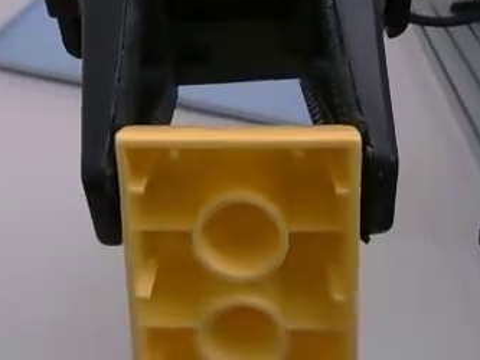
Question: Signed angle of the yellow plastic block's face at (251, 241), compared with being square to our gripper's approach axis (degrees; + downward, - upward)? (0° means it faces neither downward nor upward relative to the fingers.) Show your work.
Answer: Normal (right, down, forward): x=-0.01, y=0.37, z=-0.93
Fingers: x=-0.03, y=-0.67, z=0.74
Result: -20

